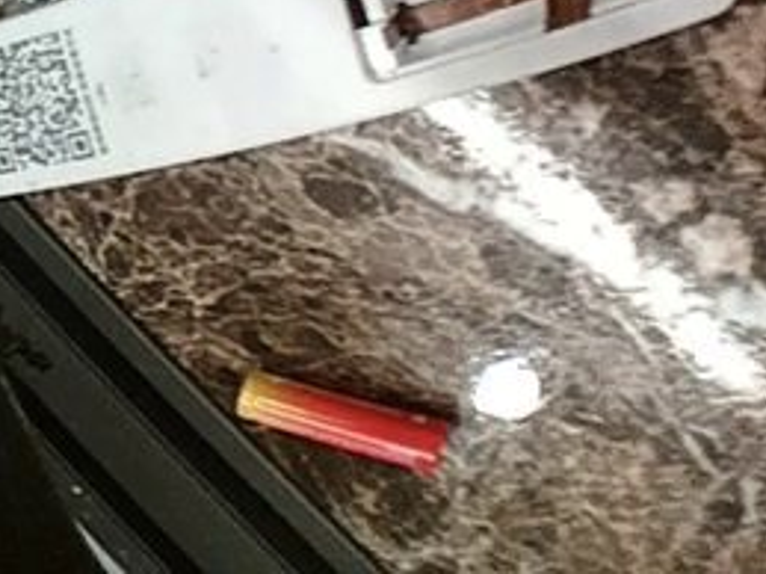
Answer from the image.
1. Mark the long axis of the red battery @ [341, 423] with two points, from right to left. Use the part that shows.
[444, 450] and [240, 393]
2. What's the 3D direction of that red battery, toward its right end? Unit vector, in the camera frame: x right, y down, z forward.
(0.95, 0.23, -0.22)
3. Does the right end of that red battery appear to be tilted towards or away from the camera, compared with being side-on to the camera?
Towards.
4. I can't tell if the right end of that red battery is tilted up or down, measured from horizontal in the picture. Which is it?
Down.
